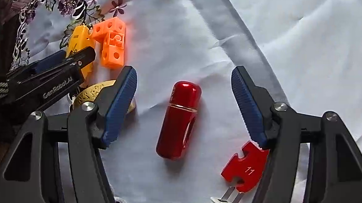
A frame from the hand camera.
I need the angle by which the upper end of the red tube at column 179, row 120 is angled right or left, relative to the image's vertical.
15° right

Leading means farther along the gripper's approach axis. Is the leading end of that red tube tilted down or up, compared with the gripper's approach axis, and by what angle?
50° up

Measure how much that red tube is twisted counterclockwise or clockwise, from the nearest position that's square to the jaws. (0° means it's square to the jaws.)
18° clockwise

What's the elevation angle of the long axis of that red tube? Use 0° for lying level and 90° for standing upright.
1°

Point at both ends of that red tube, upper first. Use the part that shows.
column 189, row 81 and column 168, row 159

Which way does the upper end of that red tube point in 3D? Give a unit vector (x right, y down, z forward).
[0.24, -0.97, 0.00]

